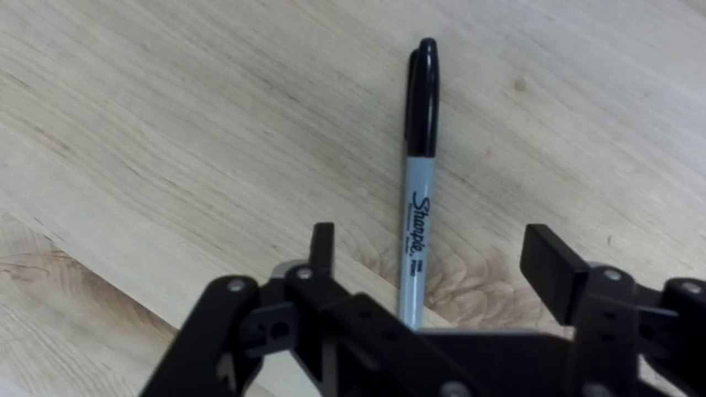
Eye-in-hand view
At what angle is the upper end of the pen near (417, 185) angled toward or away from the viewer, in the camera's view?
toward by 3°
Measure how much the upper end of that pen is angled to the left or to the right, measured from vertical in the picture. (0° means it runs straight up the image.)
right by 3°
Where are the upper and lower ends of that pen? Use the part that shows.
(426, 37) and (409, 328)
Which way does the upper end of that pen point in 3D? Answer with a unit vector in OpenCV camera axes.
x=0.05, y=-1.00, z=-0.09
